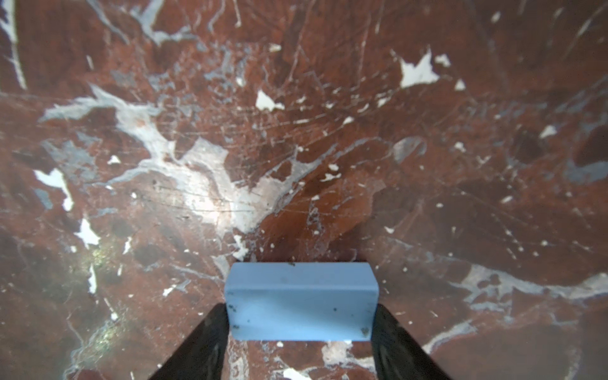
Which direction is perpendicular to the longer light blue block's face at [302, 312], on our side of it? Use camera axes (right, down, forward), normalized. (0.02, 0.30, -0.95)
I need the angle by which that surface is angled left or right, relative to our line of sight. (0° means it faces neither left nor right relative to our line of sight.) 0°
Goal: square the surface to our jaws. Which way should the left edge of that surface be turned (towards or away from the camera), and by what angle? Turn it 2° towards the camera
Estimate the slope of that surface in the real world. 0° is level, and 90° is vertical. 5°
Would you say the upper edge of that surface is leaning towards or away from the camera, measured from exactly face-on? Towards
